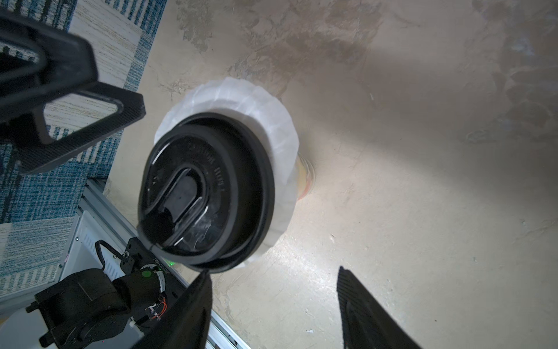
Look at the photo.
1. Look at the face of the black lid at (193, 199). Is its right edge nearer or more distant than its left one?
Nearer
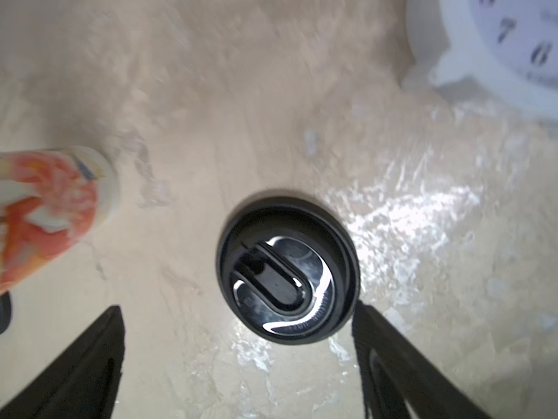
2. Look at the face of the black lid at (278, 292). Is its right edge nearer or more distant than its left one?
Nearer
